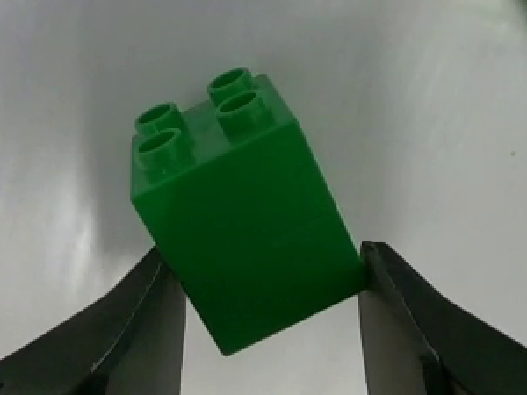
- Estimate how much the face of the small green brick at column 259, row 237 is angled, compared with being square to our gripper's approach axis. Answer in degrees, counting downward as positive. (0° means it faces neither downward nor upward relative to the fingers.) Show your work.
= Normal (right, down, forward): (0.13, 0.42, -0.90)
Fingers: (0.01, -0.78, 0.62)
Result: -26
